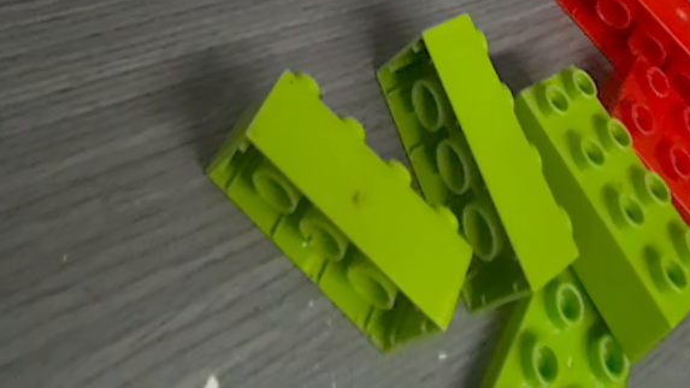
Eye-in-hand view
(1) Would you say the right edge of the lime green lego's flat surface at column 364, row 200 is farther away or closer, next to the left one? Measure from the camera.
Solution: farther away
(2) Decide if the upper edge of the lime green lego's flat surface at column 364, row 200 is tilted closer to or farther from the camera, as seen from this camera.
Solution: farther
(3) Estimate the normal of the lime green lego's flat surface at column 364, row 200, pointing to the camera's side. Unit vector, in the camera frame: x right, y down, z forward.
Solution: [0.42, -0.21, -0.89]
